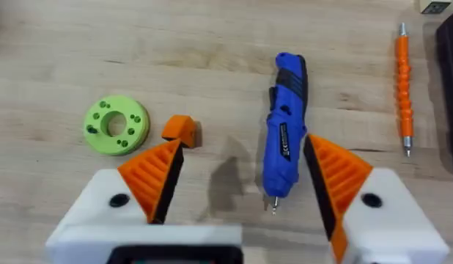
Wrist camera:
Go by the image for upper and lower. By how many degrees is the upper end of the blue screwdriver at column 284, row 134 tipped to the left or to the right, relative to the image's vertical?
7 degrees to the right
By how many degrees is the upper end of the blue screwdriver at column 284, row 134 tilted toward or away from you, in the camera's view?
16 degrees away from me
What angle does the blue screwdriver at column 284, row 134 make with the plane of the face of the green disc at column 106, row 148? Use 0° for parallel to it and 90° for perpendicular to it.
2 degrees
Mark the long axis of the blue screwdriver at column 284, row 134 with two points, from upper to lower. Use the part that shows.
column 295, row 53 and column 274, row 214
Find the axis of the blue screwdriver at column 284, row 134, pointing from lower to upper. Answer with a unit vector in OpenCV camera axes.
(0.18, -0.96, 0.23)
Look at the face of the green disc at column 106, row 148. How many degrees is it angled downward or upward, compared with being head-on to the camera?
10 degrees upward
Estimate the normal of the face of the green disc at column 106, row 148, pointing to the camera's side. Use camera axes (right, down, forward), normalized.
(-0.07, -0.20, -0.98)
